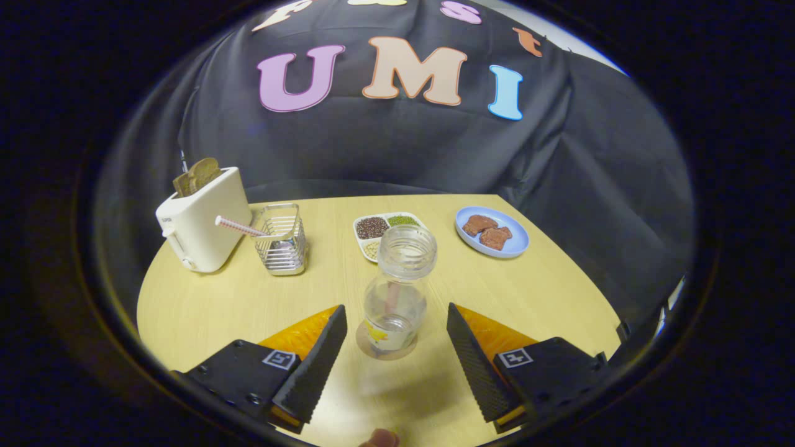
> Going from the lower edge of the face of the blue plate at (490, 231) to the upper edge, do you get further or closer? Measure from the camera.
Further
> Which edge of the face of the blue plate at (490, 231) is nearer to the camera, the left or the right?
Left
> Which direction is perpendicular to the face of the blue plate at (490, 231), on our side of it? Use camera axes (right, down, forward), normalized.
[0.13, -0.77, -0.63]
